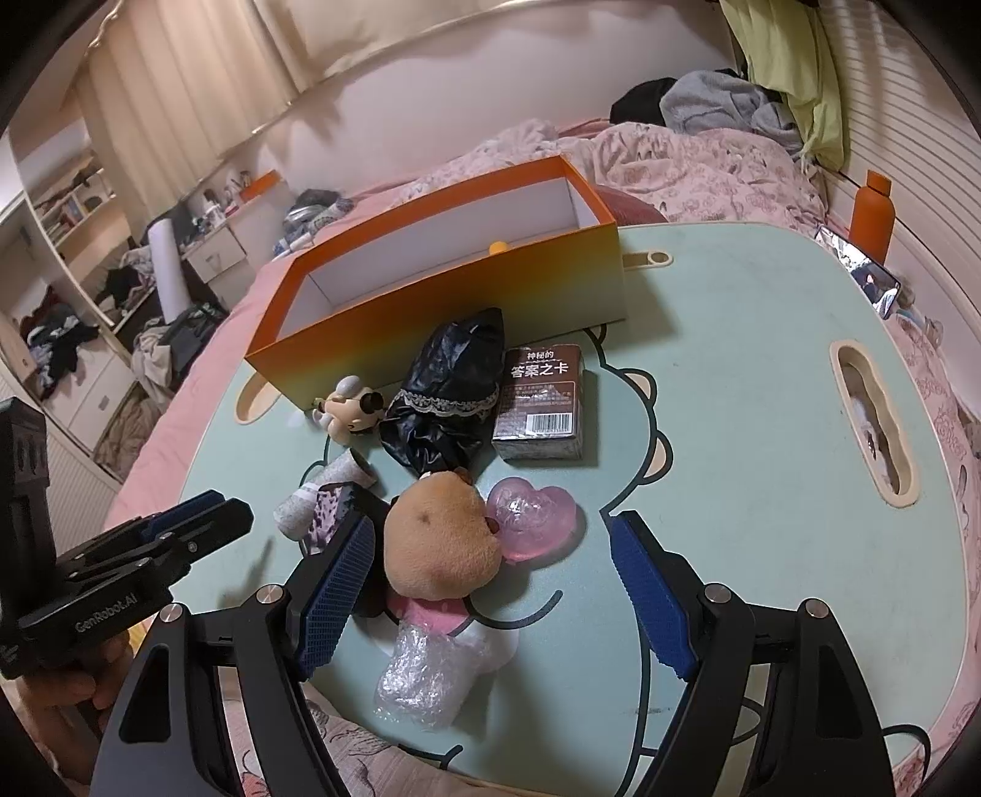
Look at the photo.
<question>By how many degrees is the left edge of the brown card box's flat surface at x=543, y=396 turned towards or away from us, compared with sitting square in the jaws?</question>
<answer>Away from us by 18 degrees</answer>
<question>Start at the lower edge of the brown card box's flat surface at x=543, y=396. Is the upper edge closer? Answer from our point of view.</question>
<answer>No</answer>
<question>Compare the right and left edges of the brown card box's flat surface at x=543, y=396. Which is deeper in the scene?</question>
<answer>The left edge</answer>
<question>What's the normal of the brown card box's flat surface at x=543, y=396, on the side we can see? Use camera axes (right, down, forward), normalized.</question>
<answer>(-0.31, -0.55, -0.78)</answer>
